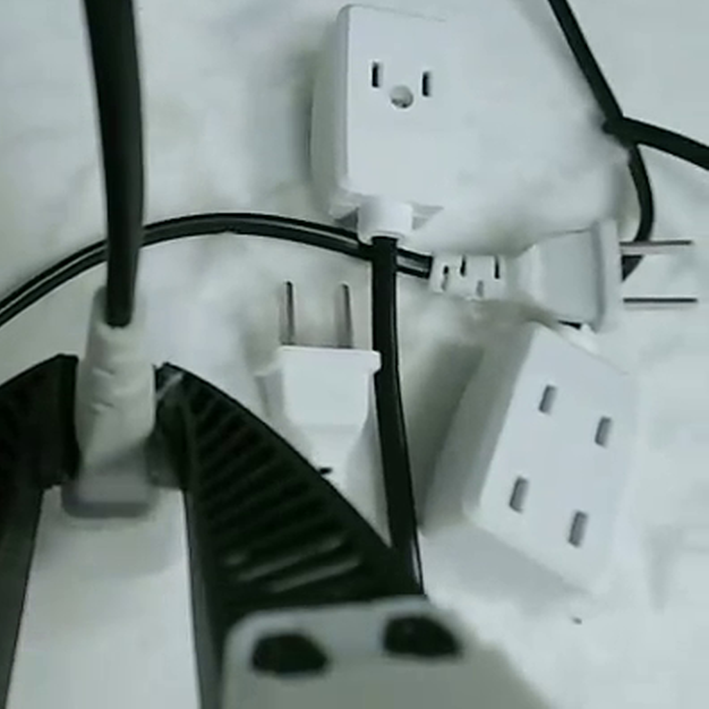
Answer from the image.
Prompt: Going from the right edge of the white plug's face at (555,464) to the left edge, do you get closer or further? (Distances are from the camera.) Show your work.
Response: Normal (right, down, forward): (0.40, -0.37, -0.84)
Result: closer

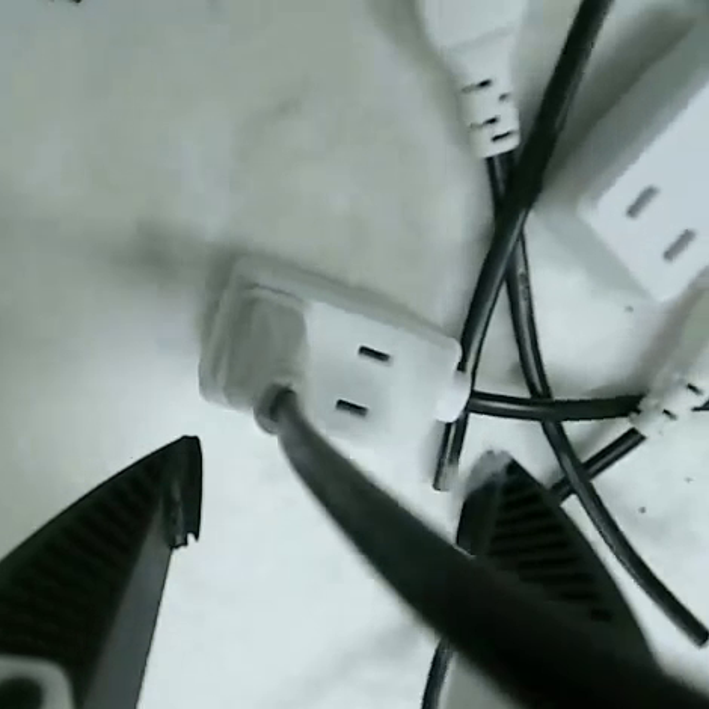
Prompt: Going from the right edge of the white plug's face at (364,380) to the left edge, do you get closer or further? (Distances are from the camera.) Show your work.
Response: Normal (right, down, forward): (0.16, 0.34, -0.93)
Result: closer

